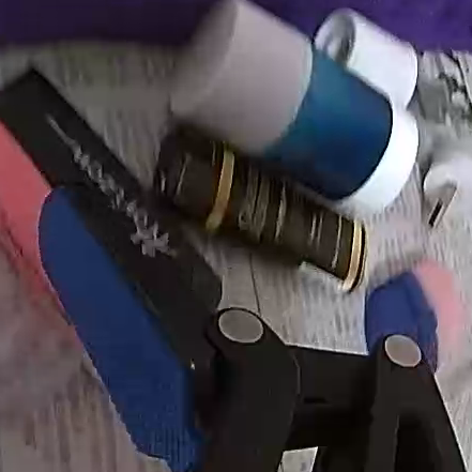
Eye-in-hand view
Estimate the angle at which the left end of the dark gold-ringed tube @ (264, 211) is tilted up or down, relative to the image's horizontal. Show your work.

Ends: left (157, 152); right (369, 270)
Result: Up by 29 degrees

